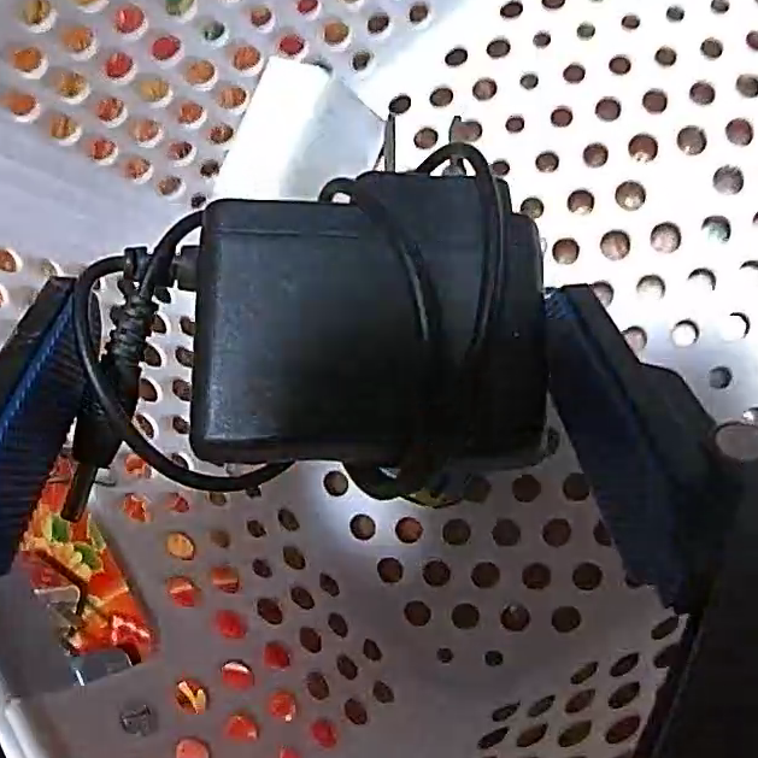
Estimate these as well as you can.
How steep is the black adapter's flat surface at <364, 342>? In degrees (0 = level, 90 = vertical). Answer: 23 degrees
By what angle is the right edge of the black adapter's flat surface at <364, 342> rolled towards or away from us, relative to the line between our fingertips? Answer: 6 degrees towards
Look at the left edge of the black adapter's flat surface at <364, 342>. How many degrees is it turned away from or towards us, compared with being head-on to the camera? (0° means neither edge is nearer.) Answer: 1 degree away
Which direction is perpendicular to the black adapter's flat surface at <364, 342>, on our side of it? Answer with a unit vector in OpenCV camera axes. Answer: (0.00, 0.05, -1.00)
